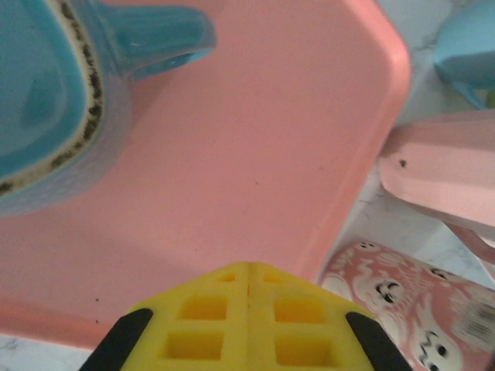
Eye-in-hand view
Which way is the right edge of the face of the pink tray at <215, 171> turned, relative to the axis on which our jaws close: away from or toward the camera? away
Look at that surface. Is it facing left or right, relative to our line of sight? right
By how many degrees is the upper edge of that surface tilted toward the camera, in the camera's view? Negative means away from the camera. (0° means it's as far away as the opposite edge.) 8
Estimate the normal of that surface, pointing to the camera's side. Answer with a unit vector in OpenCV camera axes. [0.45, 0.17, -0.88]
